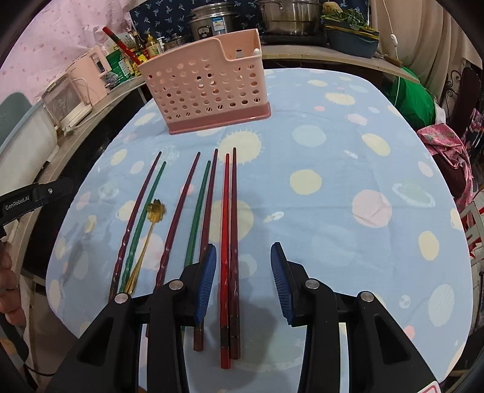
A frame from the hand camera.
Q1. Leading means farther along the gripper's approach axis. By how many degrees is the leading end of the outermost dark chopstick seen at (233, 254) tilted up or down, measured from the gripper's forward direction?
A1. 41 deg up

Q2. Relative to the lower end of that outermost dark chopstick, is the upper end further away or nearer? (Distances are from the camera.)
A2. further away

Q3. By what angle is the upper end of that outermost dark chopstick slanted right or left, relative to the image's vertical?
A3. 0 deg

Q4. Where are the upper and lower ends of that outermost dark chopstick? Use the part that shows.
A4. (234, 147) and (235, 359)

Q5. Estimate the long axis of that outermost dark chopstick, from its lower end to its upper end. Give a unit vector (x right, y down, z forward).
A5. (-0.02, -0.81, 0.59)

